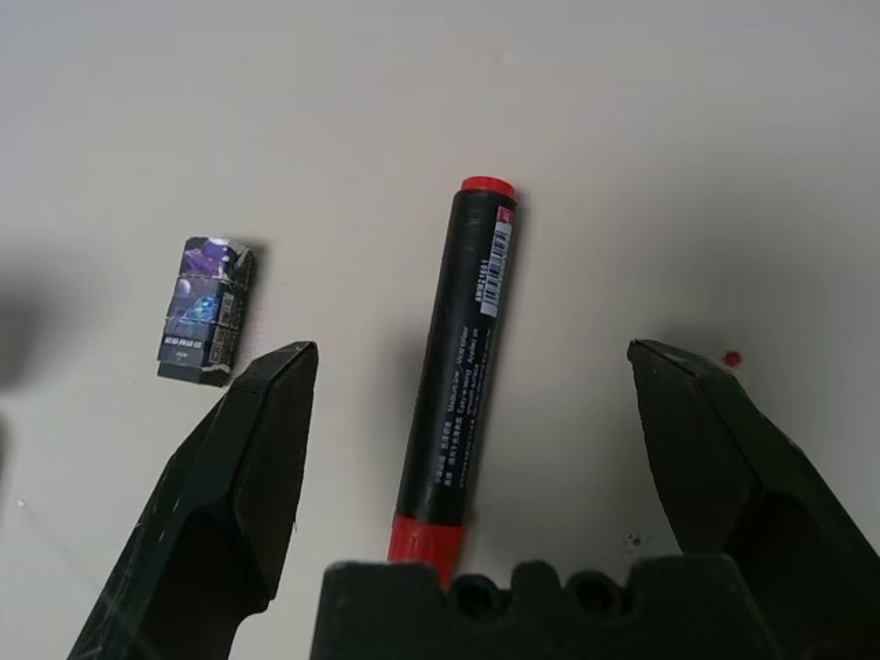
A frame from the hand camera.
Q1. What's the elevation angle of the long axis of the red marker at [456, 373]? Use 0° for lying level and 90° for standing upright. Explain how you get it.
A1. Ends: lower [420, 579]; upper [491, 177]
Axis, upper to lower (right, down, forward): x=-0.18, y=0.98, z=-0.11
Up: x=-0.17, y=-0.17, z=-0.97
Result: 2°

